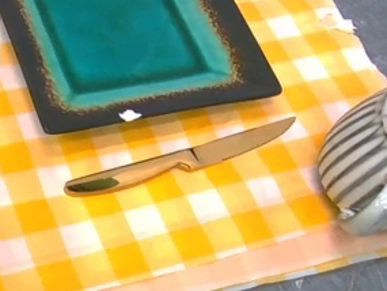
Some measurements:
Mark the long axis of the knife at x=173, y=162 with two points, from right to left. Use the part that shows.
x=297, y=127 and x=66, y=193
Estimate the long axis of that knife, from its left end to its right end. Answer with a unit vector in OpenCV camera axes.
(0.79, -0.19, 0.59)
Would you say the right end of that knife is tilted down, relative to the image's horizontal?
No
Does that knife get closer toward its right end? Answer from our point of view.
No
